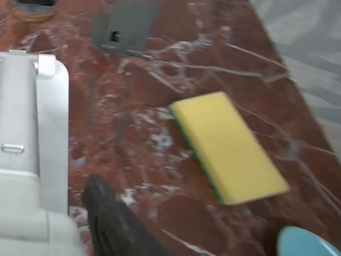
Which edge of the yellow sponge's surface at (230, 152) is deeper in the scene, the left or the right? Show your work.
Normal (right, down, forward): x=0.47, y=-0.30, z=-0.83
Result: The right edge
